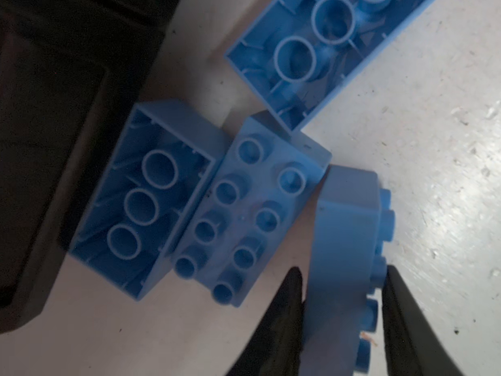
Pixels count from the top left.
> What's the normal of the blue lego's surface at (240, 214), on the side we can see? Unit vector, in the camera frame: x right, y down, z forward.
[-0.39, 0.34, -0.86]
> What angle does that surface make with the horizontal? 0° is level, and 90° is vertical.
1 degree
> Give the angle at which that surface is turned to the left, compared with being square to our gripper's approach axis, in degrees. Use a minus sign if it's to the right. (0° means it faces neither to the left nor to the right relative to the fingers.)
6
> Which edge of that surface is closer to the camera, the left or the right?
The right edge
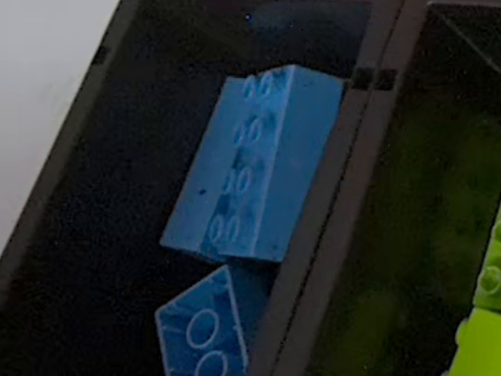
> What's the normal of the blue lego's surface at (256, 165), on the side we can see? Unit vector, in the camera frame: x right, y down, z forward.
[-0.85, -0.25, -0.46]
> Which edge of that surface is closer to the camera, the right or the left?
The right edge
